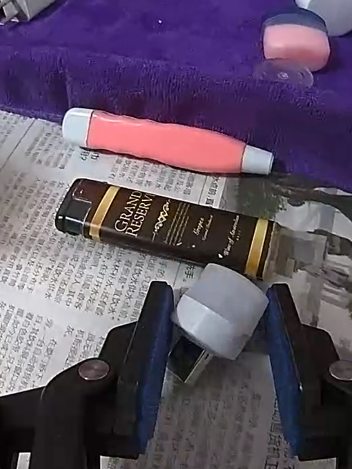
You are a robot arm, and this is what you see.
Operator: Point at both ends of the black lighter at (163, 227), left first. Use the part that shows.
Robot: (59, 200) and (269, 252)
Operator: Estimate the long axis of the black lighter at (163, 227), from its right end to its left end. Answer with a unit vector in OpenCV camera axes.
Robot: (-0.95, -0.23, 0.19)
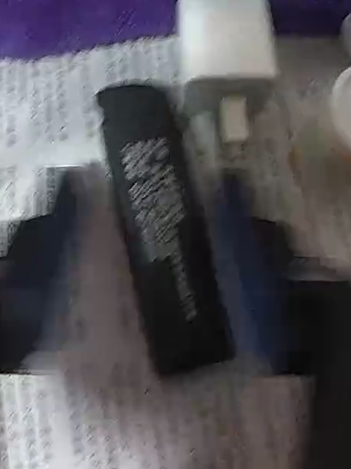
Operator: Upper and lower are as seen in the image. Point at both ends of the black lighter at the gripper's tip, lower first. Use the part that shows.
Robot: (193, 371) and (132, 82)
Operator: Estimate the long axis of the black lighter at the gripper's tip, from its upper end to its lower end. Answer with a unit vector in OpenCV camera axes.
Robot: (0.21, 0.95, -0.22)
